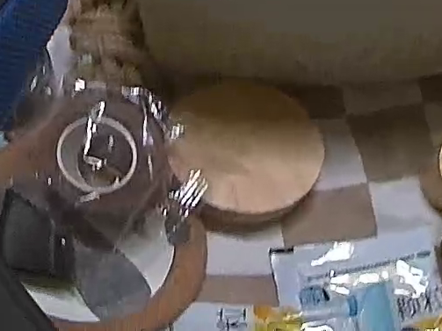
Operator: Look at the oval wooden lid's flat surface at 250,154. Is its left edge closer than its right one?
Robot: Yes.
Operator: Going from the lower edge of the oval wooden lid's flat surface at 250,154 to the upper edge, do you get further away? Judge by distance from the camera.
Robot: Yes.
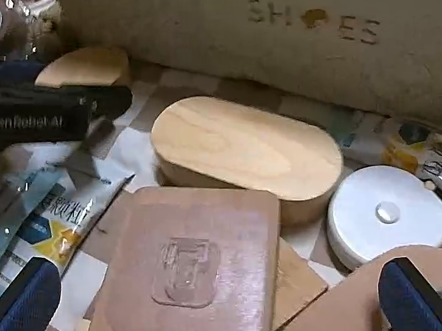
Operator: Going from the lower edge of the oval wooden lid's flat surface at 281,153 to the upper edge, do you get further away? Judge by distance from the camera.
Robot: Yes.
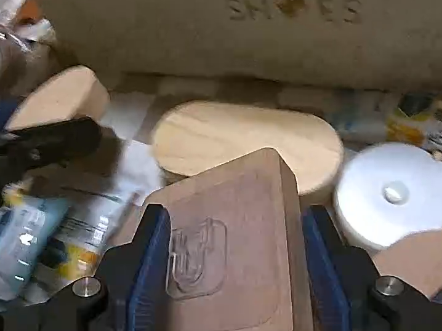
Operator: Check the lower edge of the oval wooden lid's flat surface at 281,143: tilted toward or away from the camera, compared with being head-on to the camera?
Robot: Toward.
